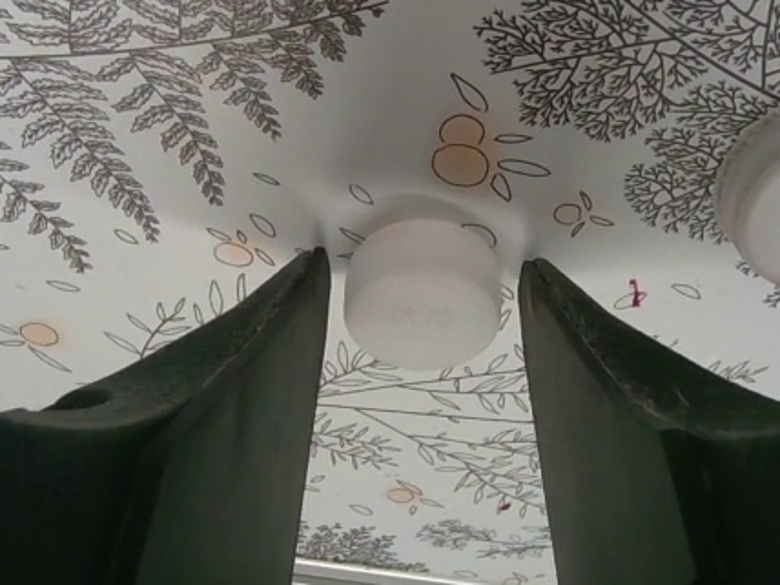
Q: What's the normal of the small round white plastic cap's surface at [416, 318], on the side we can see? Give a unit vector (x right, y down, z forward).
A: (-0.06, 0.56, -0.82)
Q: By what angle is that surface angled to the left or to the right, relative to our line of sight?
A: Left by 2°
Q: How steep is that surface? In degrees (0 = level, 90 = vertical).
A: 11°
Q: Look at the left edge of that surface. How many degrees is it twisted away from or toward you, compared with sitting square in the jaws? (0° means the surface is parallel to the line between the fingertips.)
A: 0°
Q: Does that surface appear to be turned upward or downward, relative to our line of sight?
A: Down
